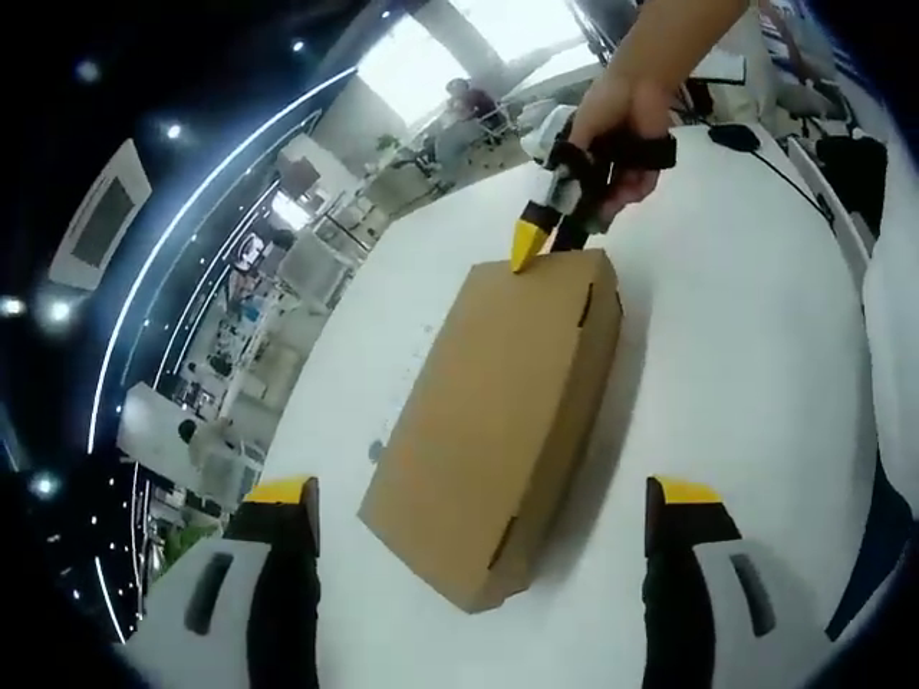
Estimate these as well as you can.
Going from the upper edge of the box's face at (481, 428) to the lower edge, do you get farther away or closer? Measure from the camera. closer
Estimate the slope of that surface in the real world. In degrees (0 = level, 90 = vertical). 0 degrees
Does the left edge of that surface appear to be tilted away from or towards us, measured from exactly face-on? away
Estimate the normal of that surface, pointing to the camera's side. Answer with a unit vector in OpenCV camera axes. [-0.62, -0.49, -0.61]
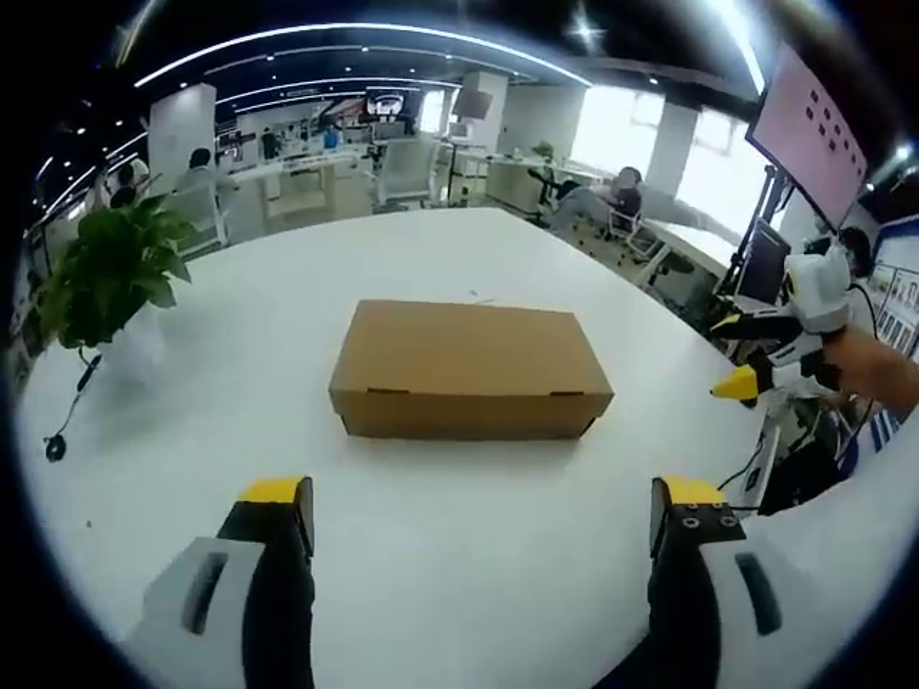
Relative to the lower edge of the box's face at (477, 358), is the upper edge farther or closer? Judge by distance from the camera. farther
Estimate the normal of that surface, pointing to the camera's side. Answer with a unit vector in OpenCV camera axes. [0.09, -0.75, -0.65]
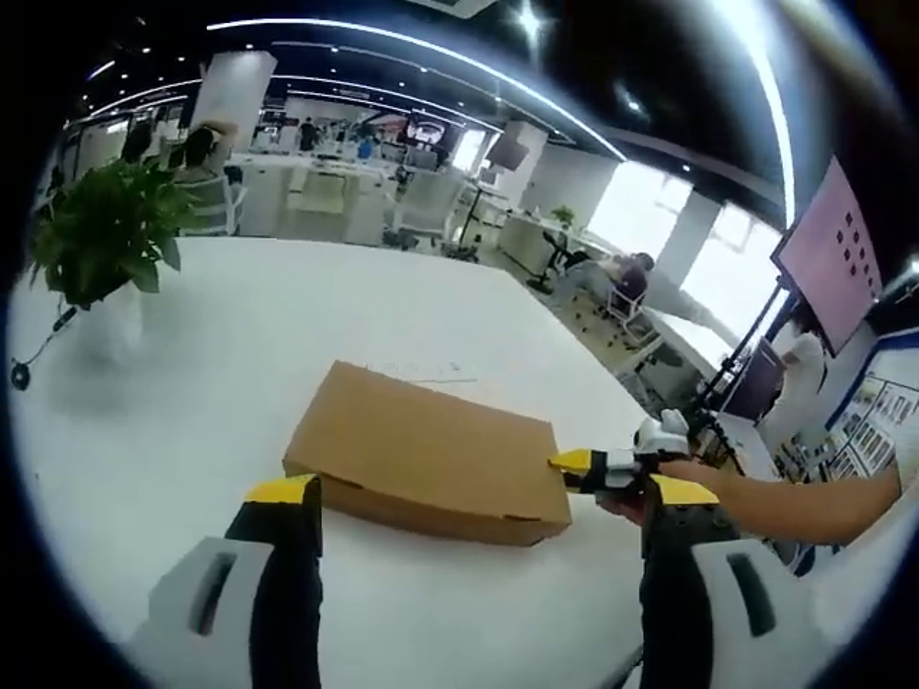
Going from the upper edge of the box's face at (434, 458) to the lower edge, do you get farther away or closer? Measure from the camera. closer
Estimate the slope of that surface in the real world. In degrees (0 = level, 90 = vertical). 1 degree
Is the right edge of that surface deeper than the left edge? yes
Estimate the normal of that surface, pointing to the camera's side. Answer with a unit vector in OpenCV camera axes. [0.32, -0.78, -0.54]
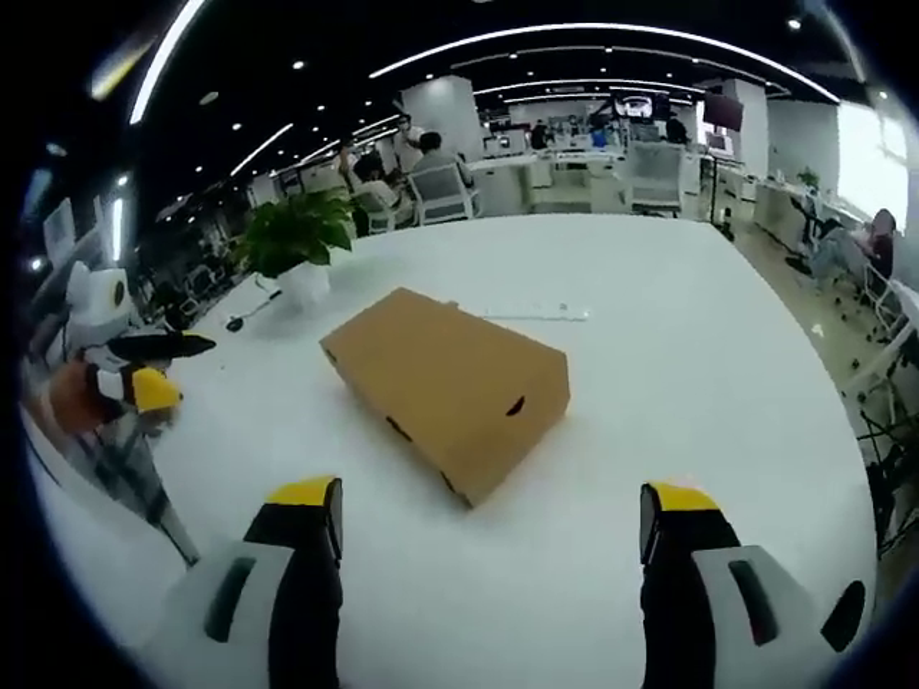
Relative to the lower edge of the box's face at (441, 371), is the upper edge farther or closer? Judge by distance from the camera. farther
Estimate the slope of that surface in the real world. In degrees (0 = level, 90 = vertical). 6 degrees
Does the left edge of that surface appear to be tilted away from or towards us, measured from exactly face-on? away
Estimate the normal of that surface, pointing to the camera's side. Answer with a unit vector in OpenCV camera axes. [-0.19, -0.72, -0.67]
